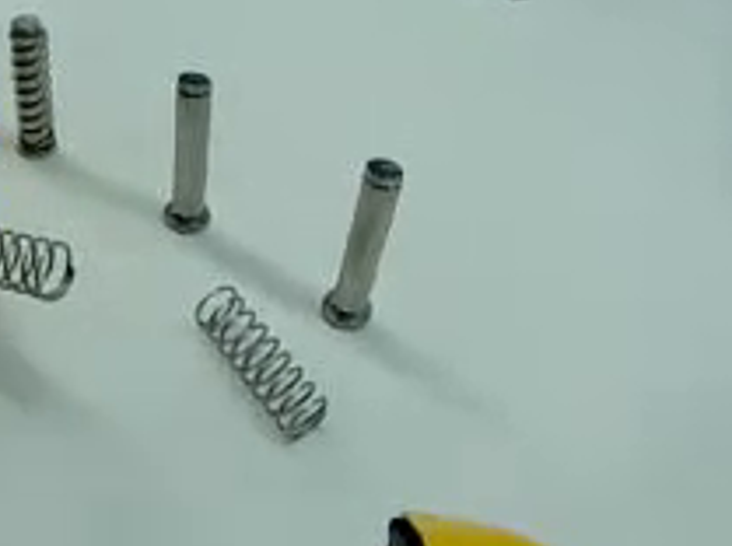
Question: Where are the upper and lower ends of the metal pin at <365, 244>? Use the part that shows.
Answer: <387, 159> and <340, 328>

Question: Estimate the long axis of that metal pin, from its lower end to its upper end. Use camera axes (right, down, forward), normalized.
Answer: x=0.21, y=-0.70, z=-0.68

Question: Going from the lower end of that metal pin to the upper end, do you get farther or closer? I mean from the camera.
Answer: closer

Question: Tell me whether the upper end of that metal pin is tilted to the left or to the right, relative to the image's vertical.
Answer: right

